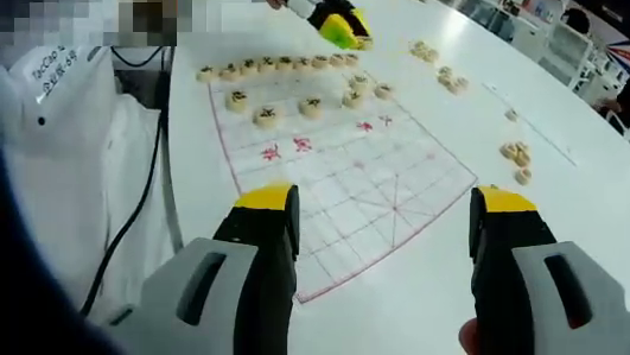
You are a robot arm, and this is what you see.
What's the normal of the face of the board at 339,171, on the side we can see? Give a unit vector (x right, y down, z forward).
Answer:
x=0.14, y=-0.54, z=-0.83
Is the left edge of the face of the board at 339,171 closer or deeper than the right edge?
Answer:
Closer.
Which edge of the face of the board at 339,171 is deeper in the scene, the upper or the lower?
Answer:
The upper edge.
